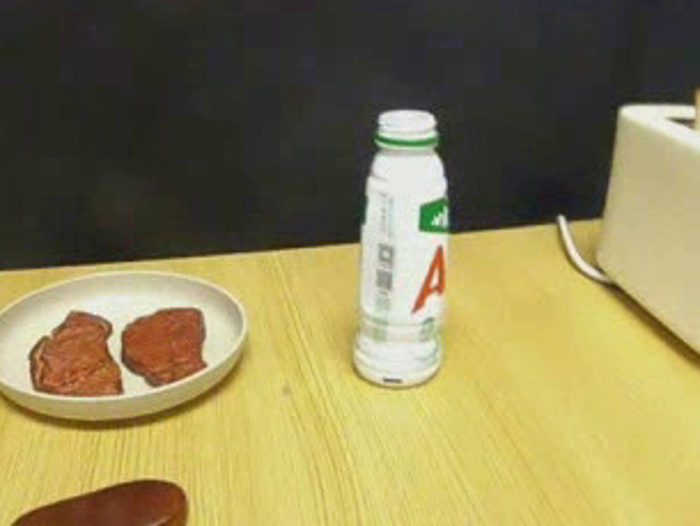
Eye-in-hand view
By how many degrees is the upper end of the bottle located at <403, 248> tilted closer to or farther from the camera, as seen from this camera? Closer to the camera by 16°.
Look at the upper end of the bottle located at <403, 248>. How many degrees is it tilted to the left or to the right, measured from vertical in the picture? To the right by 2°.
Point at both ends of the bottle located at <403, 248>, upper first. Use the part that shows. <403, 111> and <394, 385>
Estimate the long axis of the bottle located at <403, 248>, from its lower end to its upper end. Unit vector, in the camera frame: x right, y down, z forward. x=0.01, y=-0.96, z=-0.29
